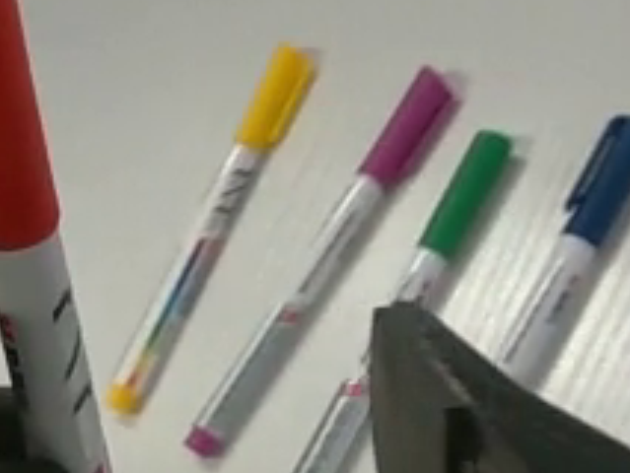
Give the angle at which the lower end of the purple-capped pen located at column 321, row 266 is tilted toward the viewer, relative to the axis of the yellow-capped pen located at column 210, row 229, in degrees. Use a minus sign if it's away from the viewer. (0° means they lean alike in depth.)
-4
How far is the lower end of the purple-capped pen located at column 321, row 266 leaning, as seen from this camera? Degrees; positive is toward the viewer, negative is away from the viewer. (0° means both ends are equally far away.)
6
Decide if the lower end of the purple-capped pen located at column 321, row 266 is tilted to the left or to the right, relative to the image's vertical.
left
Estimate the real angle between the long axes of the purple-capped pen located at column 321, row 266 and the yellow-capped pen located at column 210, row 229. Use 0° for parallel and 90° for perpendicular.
8 degrees
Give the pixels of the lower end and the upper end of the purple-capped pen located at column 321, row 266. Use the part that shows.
column 200, row 456 and column 442, row 77
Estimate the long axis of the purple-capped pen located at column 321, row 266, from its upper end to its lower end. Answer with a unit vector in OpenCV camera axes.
x=-0.54, y=0.84, z=-0.12
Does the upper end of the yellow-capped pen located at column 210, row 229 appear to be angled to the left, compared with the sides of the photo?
no
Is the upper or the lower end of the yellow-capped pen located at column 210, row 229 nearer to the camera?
lower
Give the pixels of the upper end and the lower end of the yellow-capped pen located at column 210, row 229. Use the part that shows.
column 301, row 49 and column 118, row 411
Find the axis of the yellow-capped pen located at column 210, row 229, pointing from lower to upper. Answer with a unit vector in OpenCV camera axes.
x=0.43, y=-0.88, z=0.19
